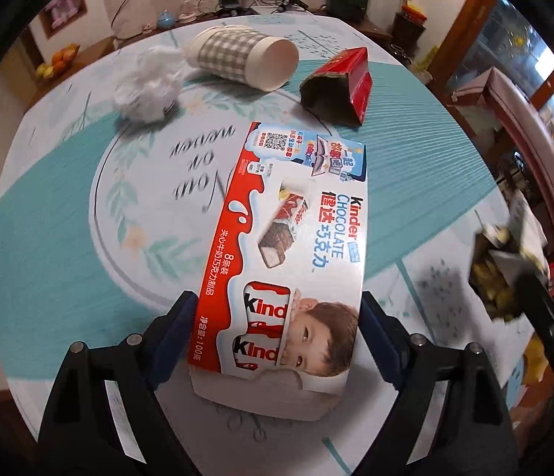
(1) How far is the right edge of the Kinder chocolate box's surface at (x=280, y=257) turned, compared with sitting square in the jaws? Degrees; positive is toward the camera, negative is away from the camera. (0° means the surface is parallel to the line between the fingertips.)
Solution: 1
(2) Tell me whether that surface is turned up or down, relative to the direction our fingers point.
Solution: up
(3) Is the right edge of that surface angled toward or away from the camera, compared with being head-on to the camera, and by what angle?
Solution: 1° away
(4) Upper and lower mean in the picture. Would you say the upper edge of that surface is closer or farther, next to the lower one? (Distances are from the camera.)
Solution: farther
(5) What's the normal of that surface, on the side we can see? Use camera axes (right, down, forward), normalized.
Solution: [-0.01, -0.30, -0.95]
